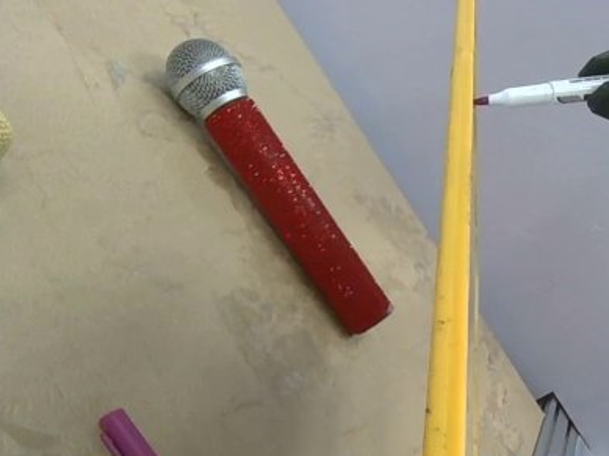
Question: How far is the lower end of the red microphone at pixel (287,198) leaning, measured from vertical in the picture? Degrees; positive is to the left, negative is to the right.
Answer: -35

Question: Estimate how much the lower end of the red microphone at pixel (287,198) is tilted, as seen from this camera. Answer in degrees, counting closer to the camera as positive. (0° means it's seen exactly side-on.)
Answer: 6

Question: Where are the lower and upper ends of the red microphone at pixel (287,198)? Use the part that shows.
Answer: (374,325) and (180,43)

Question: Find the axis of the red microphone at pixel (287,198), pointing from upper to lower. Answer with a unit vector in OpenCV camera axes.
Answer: (0.55, 0.83, -0.06)

